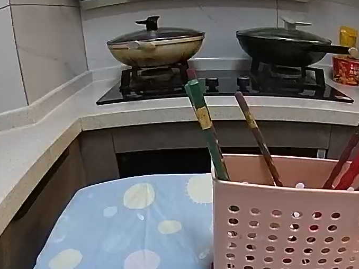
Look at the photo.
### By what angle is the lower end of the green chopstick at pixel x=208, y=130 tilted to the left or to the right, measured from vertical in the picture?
18° right

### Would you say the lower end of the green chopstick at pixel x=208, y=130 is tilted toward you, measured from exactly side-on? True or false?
false

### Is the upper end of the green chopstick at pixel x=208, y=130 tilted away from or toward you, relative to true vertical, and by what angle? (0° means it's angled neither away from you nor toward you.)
17° toward

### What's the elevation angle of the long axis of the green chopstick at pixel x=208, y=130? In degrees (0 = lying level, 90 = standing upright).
68°

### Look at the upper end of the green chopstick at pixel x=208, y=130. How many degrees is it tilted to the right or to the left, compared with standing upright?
14° left

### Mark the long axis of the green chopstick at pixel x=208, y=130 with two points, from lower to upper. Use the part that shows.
x=224, y=181 and x=190, y=80

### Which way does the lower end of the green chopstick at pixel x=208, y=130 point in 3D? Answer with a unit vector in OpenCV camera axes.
[0.31, 0.76, 0.57]

